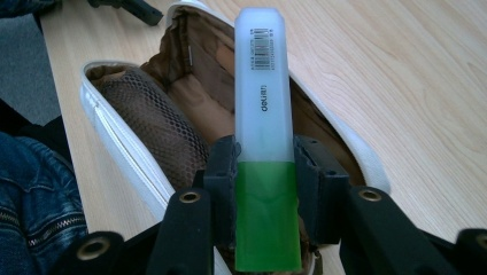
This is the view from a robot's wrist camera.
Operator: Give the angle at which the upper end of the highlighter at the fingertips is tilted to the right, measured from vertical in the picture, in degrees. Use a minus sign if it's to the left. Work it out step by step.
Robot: Ends: upper (262,7); lower (267,271)
Result: -1
